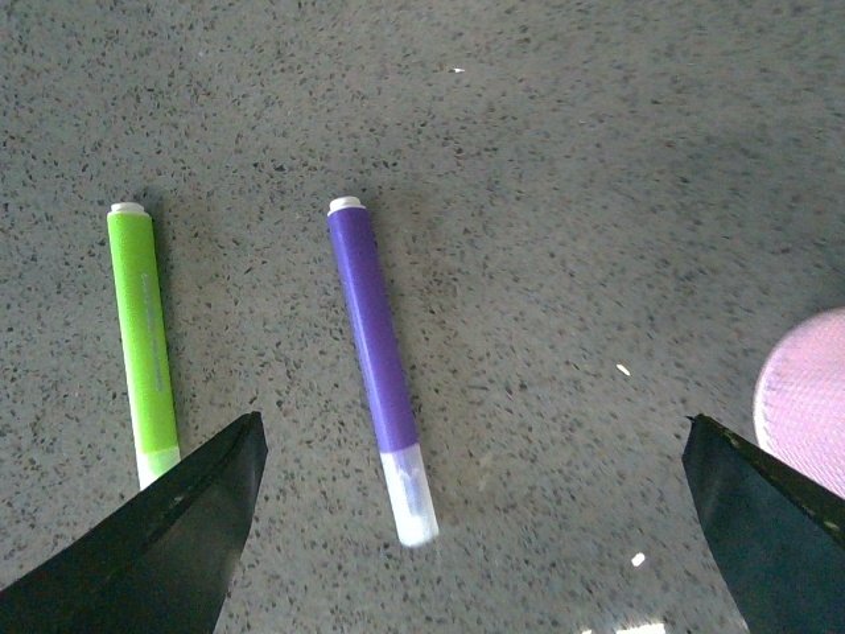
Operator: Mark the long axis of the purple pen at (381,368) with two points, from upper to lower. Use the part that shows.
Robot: (344,197) and (420,545)
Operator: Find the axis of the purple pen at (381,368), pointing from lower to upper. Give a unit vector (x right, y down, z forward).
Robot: (-0.22, -0.98, 0.03)
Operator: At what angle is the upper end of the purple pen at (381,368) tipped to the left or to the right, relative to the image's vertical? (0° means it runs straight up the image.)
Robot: 12 degrees left
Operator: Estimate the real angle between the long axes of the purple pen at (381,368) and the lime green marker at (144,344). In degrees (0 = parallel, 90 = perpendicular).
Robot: 5 degrees
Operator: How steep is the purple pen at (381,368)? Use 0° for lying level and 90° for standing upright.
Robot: 2 degrees
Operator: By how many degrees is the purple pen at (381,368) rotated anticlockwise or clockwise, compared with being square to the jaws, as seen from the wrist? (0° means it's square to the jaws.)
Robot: 16 degrees anticlockwise
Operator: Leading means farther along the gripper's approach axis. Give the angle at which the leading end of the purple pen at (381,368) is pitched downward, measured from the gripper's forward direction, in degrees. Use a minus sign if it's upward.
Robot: -59
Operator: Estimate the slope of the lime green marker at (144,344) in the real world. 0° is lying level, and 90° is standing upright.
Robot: 1 degree
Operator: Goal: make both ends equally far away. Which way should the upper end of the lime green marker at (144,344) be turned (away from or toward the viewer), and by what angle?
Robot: turn it 4 degrees toward the viewer
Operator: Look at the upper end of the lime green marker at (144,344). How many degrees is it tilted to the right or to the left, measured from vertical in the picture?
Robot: 6 degrees left
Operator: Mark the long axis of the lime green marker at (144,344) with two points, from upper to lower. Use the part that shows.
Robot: (129,202) and (160,484)
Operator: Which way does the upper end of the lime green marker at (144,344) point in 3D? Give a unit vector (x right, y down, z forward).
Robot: (-0.14, -0.99, 0.06)
